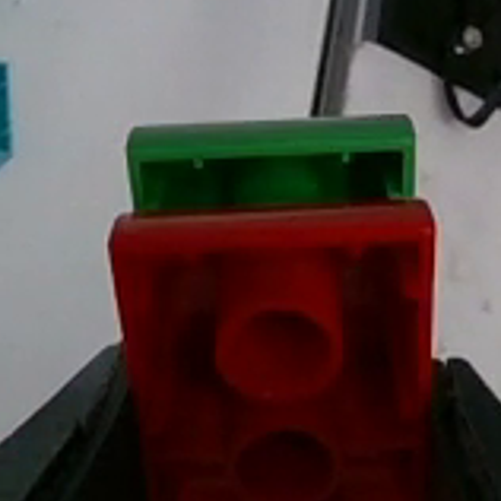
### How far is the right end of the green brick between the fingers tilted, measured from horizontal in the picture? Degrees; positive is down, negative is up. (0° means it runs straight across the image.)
-3

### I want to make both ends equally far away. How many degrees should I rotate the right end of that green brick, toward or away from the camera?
turn it 5 degrees away from the camera

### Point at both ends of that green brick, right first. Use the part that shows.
(415,155) and (130,172)

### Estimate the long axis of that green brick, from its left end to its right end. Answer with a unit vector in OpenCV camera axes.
(0.99, -0.06, -0.10)

